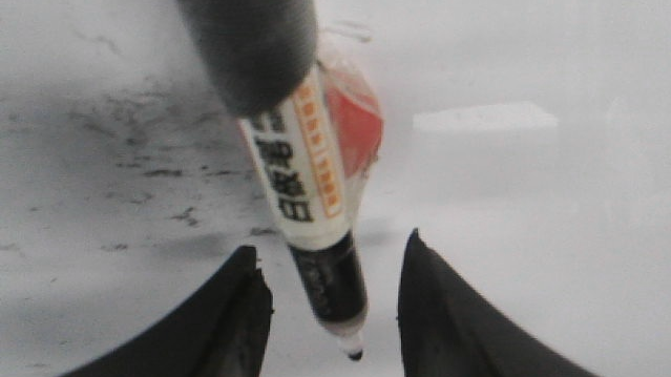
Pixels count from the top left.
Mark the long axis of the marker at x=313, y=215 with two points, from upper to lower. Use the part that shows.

x=271, y=77 and x=356, y=360

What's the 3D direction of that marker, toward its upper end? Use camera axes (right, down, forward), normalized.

[-0.17, -0.69, -0.70]

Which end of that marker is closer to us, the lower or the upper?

The upper end

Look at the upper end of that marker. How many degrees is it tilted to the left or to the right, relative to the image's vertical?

To the left by 17°

